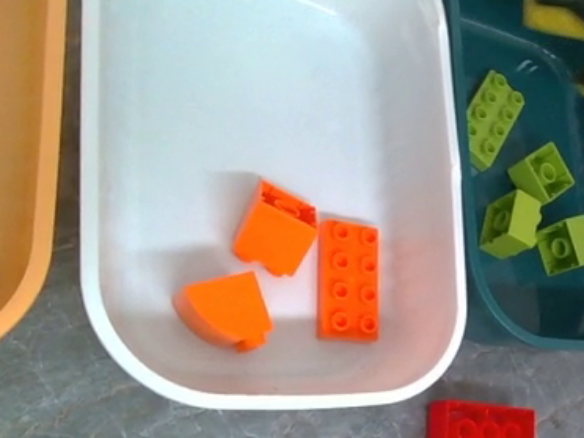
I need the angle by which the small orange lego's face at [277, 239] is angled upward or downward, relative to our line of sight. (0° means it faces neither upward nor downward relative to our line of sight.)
23° down
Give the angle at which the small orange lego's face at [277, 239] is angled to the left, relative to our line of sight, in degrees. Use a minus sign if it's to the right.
-1
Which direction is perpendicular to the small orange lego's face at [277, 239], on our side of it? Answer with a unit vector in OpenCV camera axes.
[0.04, 0.36, -0.93]
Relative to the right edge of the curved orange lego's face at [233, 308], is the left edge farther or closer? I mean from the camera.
closer
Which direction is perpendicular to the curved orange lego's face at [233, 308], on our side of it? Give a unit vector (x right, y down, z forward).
[0.33, -0.23, -0.91]
